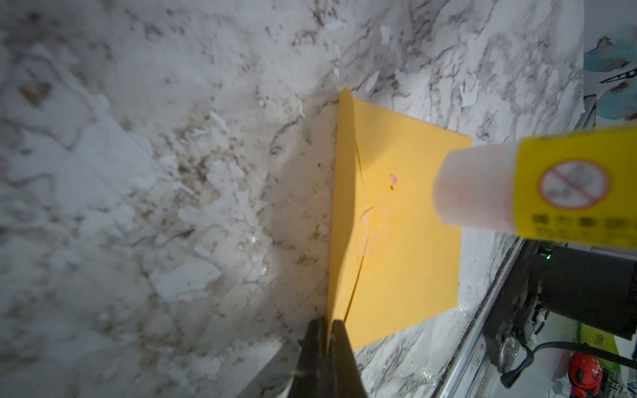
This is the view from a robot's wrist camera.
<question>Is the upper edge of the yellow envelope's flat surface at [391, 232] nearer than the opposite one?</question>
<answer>yep</answer>
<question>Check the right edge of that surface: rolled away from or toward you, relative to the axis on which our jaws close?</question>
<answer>away</answer>
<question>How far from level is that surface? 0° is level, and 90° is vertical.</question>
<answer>0°</answer>
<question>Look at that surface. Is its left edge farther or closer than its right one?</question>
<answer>closer</answer>
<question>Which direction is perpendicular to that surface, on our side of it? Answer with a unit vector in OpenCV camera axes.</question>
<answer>(0.53, 0.10, -0.85)</answer>
